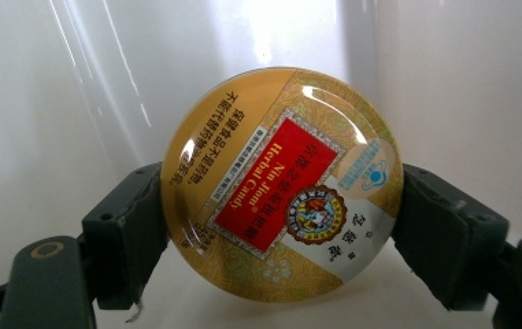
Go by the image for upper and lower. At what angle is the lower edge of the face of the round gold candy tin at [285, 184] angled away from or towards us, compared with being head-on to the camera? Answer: away by 17°
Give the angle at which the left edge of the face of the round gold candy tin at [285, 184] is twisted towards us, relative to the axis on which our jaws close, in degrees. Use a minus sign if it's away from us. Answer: -1
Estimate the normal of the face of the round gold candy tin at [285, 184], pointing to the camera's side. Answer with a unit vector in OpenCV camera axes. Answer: x=0.01, y=0.22, z=-0.98
